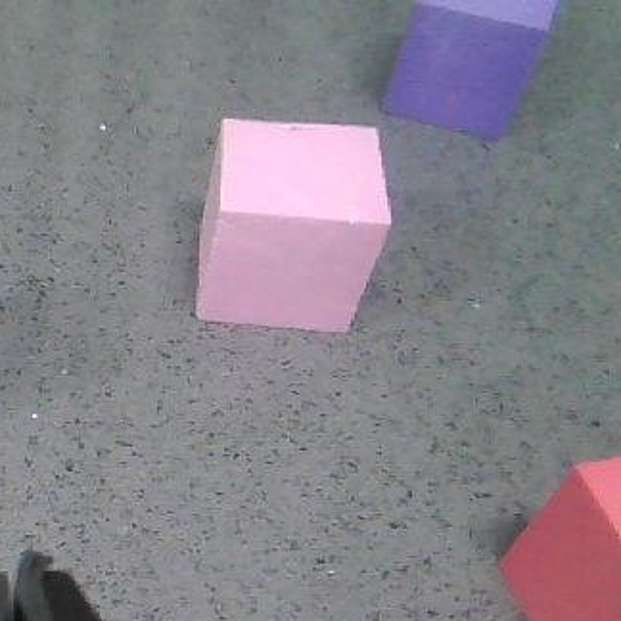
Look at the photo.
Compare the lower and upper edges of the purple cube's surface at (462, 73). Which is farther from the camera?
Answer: The lower edge
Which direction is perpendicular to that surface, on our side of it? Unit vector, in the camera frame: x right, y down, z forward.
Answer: [-0.27, 0.64, -0.72]
